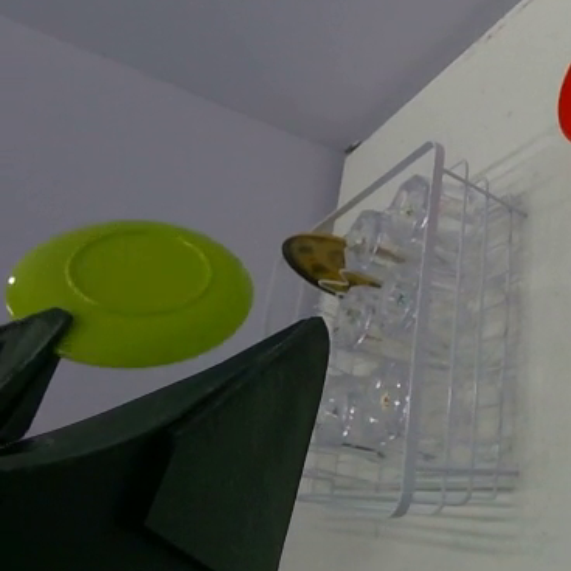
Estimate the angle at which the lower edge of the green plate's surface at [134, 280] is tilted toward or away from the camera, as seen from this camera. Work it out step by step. Normal (right, down, forward): (0.09, -0.64, -0.76)
Result: 41 degrees toward the camera
